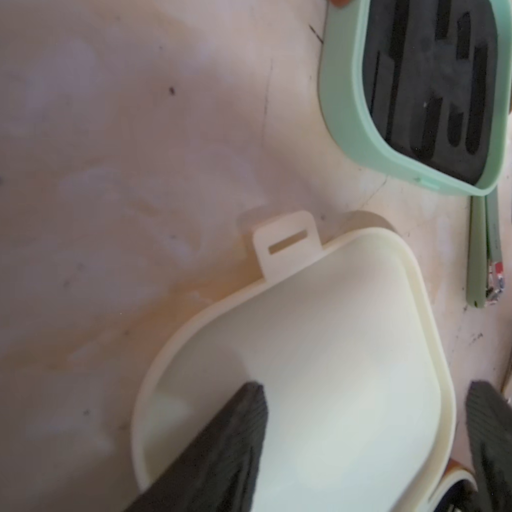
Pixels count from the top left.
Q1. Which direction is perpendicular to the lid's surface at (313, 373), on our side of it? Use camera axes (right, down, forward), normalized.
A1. (0.43, 0.05, -0.90)

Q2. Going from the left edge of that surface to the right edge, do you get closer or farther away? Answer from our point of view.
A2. farther away

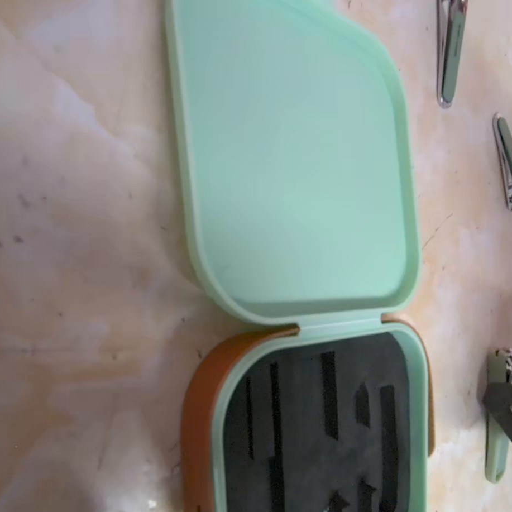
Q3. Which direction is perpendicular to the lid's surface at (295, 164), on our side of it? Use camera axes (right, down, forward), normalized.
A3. (0.55, -0.12, -0.83)

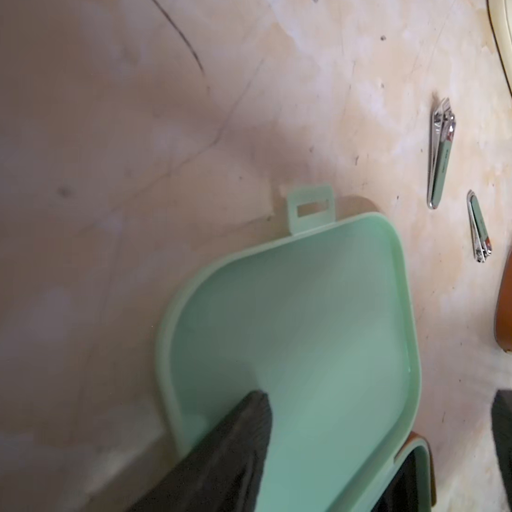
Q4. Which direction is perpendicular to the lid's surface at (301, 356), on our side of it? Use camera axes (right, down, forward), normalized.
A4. (0.52, 0.08, -0.85)

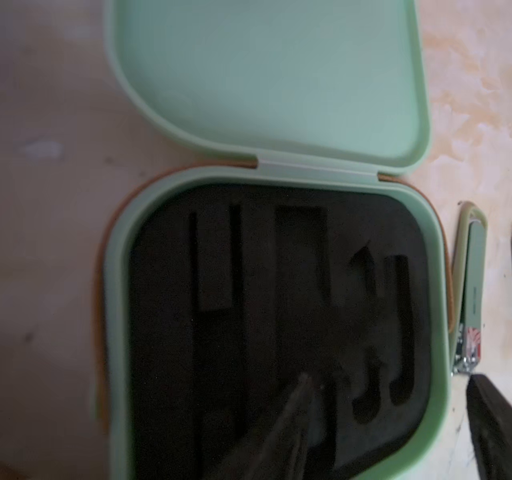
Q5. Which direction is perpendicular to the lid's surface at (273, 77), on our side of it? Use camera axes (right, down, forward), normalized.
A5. (0.10, -0.05, -0.99)

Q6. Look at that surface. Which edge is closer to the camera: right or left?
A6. the left edge

